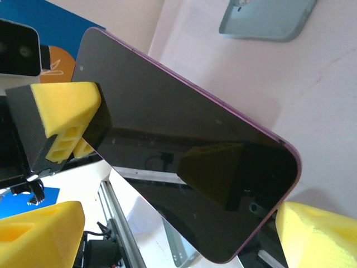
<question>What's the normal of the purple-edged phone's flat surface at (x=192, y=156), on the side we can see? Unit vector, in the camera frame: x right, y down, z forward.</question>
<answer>x=-0.54, y=0.09, z=-0.84</answer>
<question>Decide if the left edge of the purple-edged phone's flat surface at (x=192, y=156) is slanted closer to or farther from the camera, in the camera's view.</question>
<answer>Farther from the camera.</answer>
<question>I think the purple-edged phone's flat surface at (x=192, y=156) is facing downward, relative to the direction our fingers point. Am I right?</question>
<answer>No.</answer>
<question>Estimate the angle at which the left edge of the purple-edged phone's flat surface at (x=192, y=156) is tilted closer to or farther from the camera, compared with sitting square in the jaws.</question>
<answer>Farther from the camera by 32 degrees.</answer>
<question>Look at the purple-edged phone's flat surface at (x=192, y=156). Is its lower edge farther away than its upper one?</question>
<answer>Yes.</answer>
